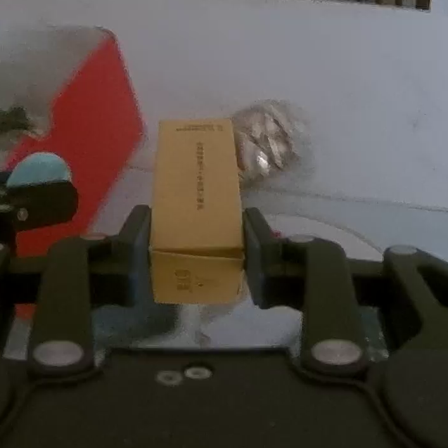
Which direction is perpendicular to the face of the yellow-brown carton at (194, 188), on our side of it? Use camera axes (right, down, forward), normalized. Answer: [0.00, -0.63, -0.78]
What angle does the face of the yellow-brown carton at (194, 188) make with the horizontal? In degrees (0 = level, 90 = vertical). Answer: 8°.
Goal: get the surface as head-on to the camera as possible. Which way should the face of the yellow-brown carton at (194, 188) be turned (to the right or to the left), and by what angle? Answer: Turn it to the right by 3°.
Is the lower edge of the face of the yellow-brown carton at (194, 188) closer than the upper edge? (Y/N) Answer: Y
